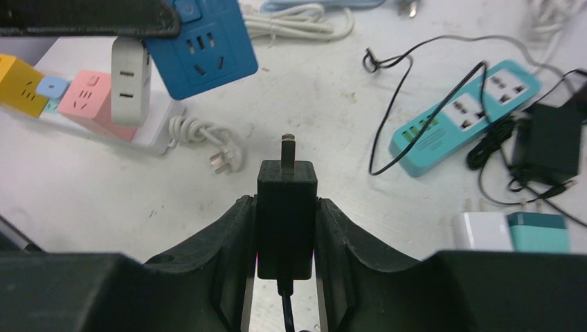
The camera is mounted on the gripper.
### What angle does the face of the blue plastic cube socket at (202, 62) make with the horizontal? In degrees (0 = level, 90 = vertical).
52 degrees

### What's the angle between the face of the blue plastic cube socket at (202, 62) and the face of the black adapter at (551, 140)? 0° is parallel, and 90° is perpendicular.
53 degrees

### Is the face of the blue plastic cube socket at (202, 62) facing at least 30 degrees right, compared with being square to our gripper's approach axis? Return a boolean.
false

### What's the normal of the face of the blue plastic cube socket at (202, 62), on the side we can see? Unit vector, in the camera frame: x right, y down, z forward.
x=0.28, y=0.40, z=-0.87

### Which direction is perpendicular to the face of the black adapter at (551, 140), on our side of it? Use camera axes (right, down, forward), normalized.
x=-0.13, y=-0.39, z=-0.91

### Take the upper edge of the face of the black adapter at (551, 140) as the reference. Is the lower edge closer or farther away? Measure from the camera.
closer

